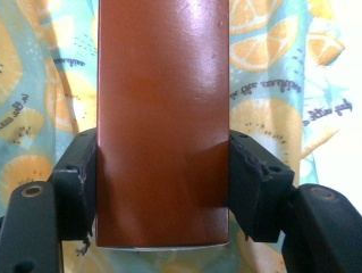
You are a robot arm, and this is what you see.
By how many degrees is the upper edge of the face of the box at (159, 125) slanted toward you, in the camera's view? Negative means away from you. -5
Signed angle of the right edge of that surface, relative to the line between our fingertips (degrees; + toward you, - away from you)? -1
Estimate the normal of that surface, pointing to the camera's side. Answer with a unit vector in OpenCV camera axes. x=0.20, y=-0.05, z=-0.98
